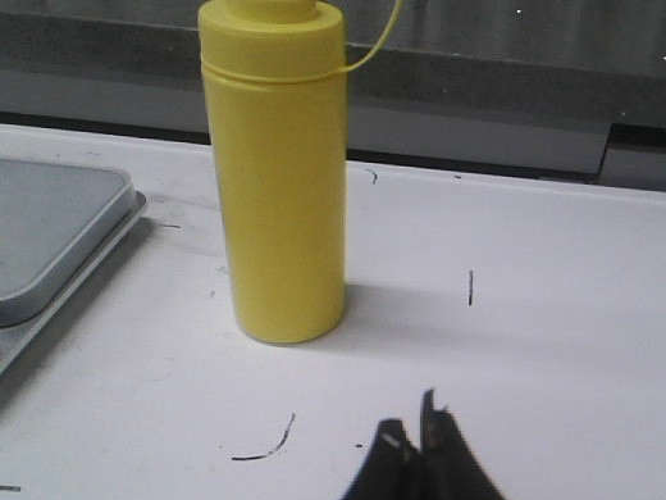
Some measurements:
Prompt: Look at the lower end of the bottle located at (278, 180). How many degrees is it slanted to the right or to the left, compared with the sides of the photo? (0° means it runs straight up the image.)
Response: to the right by 5°

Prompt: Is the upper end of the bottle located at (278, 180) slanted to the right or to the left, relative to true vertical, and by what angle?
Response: to the left by 1°

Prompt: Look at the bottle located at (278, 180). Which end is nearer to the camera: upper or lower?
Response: the upper end

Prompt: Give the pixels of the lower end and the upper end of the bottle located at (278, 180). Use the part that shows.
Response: (292, 341) and (263, 0)

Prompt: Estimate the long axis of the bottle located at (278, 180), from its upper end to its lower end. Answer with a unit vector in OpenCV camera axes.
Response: [0.02, 0.83, 0.56]

